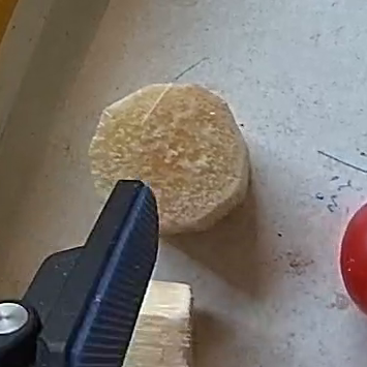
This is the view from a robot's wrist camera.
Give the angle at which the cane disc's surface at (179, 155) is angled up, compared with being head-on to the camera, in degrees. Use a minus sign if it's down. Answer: 7
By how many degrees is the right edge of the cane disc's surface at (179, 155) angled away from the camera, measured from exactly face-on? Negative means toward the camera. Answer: 2
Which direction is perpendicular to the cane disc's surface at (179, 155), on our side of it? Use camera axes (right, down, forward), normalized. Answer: [0.04, -0.07, -1.00]
